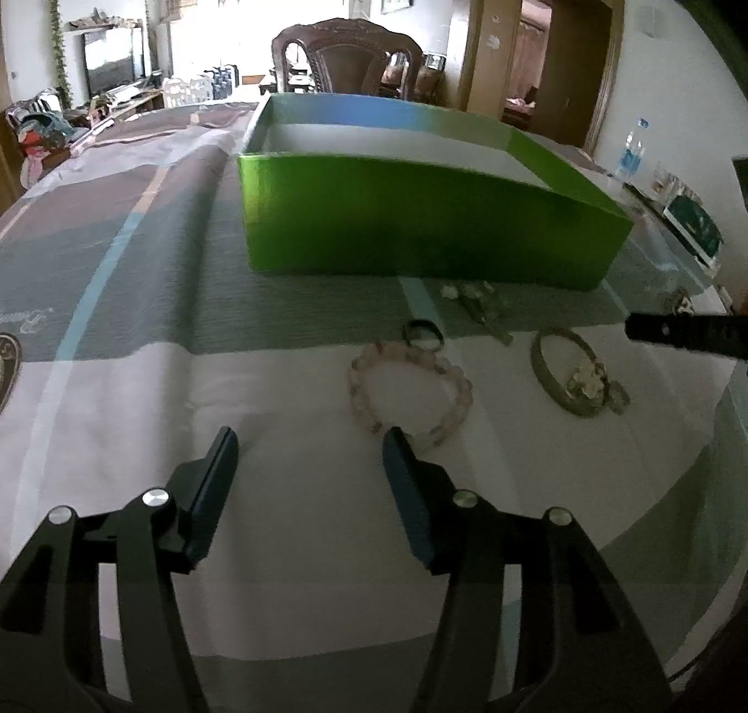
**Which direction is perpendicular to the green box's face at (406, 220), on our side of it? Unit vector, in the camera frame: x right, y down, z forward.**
(0.15, 0.81, -0.57)

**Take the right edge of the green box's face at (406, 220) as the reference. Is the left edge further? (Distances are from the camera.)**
No.

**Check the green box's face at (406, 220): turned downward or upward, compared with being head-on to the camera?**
Down.

